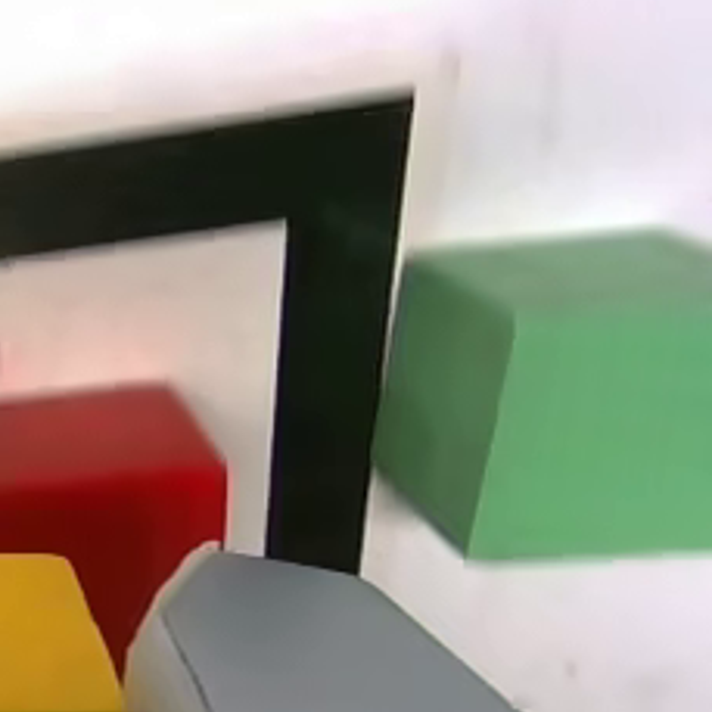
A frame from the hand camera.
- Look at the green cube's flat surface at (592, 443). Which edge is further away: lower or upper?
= Lower
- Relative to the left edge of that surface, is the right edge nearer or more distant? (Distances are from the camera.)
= More distant
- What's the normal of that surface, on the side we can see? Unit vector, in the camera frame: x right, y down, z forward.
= (0.33, 0.30, -0.90)
